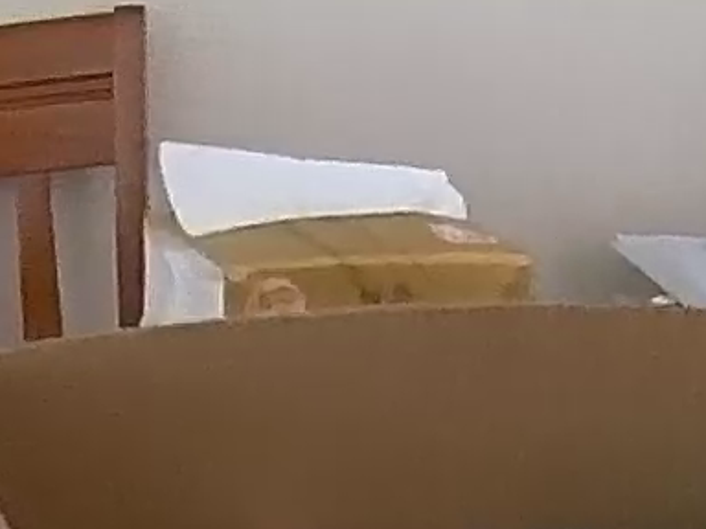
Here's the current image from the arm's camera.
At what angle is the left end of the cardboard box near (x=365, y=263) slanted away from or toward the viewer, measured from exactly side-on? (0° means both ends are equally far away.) Toward by 23°.
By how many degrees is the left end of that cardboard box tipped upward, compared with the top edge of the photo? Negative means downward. -2
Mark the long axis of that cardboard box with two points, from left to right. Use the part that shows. (x=196, y=273) and (x=534, y=263)
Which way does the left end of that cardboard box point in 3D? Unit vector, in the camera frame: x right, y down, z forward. x=-0.92, y=0.05, z=-0.38
